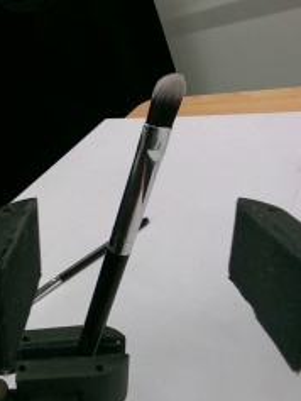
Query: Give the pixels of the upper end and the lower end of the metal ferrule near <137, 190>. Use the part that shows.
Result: <157, 125> and <118, 254>
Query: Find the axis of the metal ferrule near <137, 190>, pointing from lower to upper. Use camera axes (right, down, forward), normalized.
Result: (0.28, -0.86, -0.42)
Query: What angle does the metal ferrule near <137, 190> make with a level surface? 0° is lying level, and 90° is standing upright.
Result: 51 deg
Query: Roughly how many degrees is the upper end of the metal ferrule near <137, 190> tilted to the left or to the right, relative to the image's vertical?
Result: to the right by 17 deg
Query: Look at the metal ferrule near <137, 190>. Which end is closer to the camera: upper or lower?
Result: the upper end
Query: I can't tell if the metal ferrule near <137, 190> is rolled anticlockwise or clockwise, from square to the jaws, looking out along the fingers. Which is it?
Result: clockwise
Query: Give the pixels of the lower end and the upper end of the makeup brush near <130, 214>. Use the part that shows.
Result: <84, 357> and <176, 72>
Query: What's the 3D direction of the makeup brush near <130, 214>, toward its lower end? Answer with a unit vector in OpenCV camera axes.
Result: (-0.30, 0.87, 0.39)
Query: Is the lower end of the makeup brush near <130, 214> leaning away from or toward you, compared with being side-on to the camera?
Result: away from me
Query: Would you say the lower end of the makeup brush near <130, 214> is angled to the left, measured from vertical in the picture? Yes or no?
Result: yes
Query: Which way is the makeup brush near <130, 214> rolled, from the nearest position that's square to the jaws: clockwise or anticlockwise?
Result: clockwise
